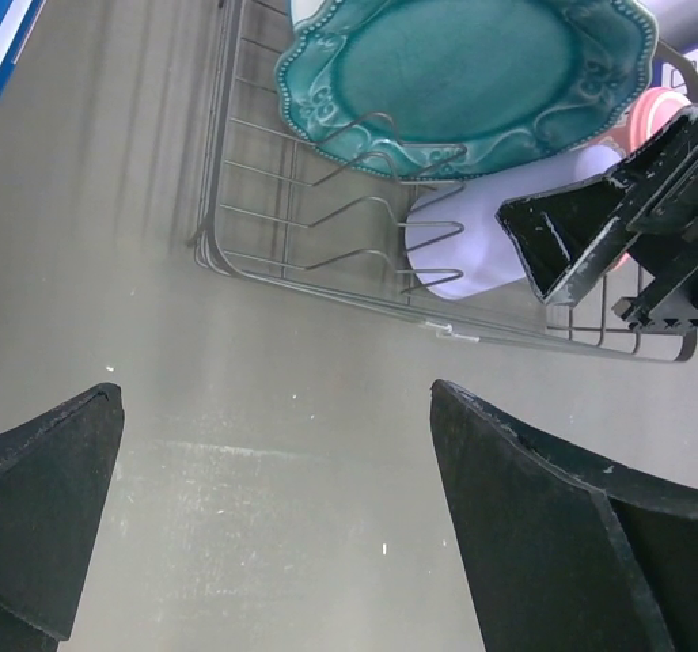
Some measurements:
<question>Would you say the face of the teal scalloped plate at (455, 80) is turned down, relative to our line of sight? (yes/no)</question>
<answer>yes</answer>
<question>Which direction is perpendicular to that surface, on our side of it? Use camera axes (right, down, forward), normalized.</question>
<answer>[-0.09, 0.97, -0.22]</answer>
